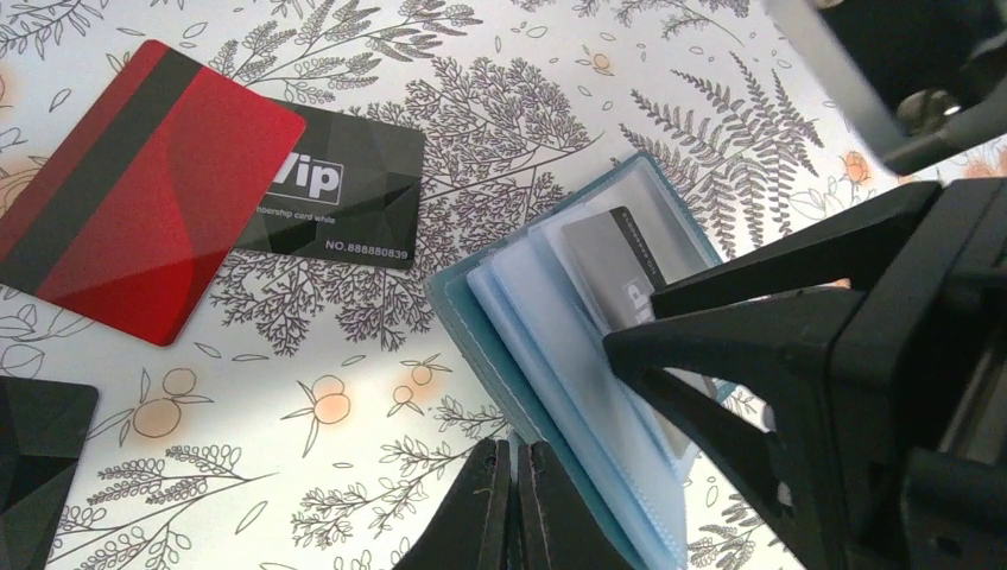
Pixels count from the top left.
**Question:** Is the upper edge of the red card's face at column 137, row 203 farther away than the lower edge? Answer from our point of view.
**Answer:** Yes

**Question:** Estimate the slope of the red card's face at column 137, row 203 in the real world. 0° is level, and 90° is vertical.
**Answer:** 0°

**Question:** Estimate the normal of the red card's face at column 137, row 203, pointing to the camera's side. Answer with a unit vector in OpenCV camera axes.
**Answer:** x=0.34, y=-0.20, z=-0.92

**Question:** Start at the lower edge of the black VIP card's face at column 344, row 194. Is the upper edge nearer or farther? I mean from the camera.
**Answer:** Farther

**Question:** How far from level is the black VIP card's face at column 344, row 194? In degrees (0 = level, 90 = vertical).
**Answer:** 0°

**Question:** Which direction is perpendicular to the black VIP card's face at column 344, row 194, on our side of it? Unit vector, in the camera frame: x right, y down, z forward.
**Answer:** x=0.35, y=-0.20, z=-0.92

